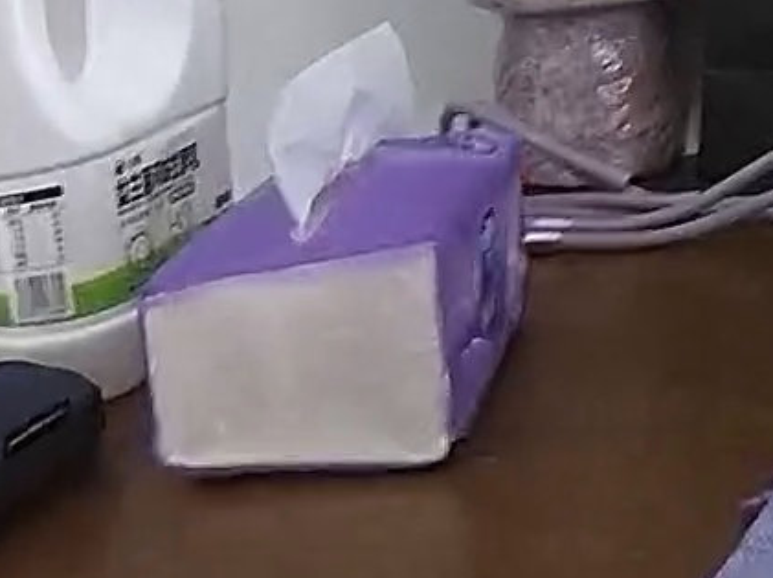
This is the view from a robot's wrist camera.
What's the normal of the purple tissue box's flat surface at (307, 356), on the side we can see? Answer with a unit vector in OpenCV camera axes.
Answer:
(-0.27, 0.30, -0.92)
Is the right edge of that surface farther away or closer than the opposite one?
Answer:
Closer.
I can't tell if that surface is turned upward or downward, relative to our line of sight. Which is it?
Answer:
Downward.
